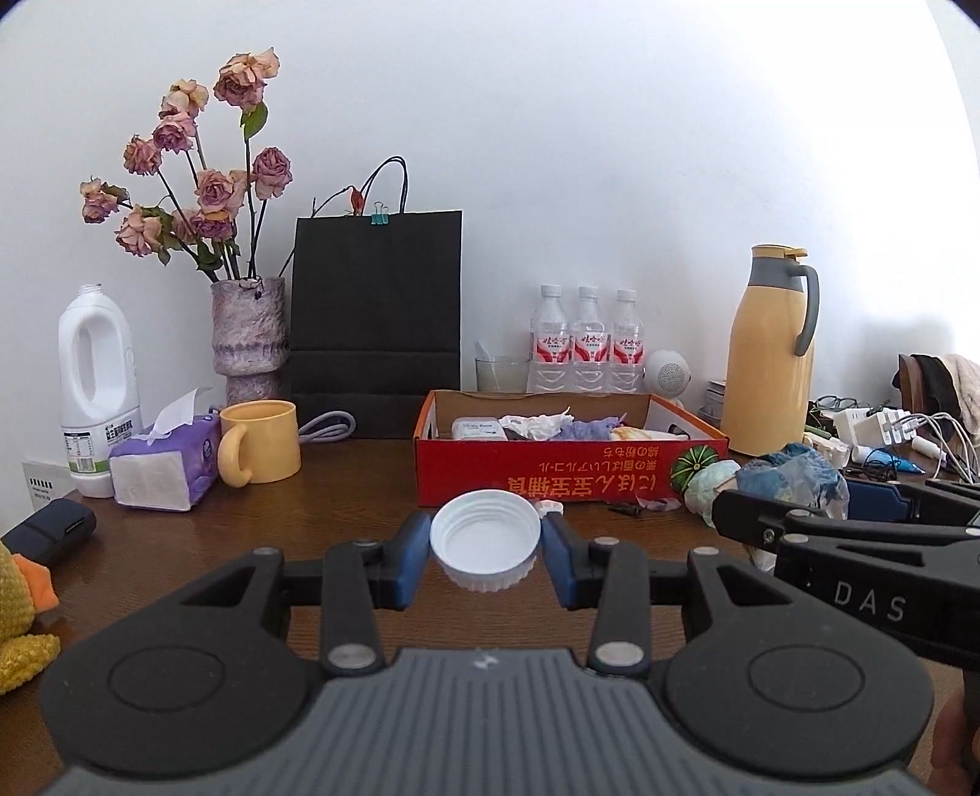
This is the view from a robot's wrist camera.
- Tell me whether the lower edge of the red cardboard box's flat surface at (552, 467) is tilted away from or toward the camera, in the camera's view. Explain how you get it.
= Normal (right, down, forward): (0.05, 0.27, -0.96)
Result: Away from the camera.
